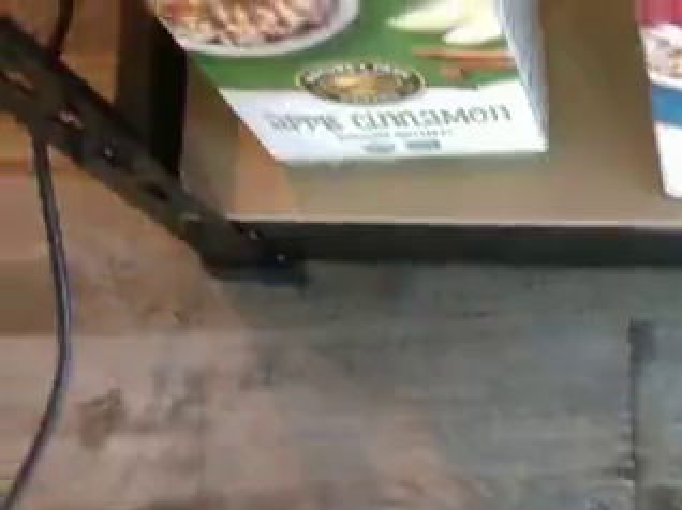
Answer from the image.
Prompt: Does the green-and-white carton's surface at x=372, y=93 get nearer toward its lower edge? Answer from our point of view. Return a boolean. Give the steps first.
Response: Normal (right, down, forward): (-0.02, 0.95, -0.32)
Result: False

